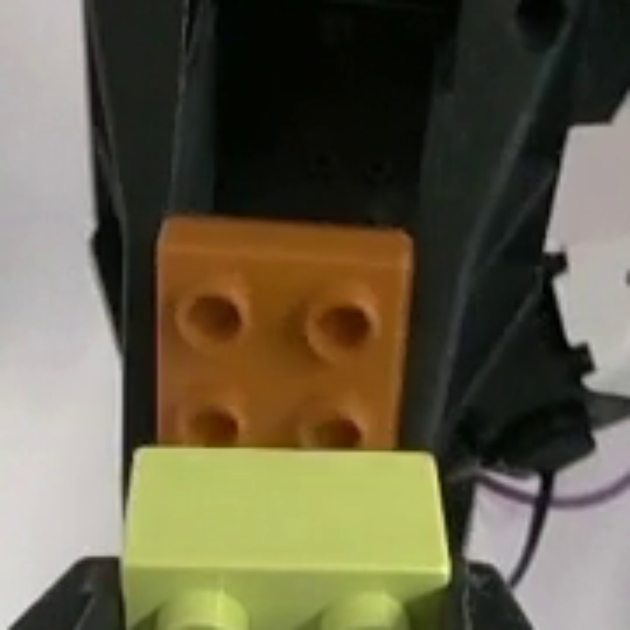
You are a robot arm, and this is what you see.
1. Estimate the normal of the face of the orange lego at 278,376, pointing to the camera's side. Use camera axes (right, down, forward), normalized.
(-0.04, 0.38, -0.92)
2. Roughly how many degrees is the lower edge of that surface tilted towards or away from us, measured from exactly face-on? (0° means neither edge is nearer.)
25° away.
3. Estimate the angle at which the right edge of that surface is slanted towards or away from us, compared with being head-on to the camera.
4° towards.
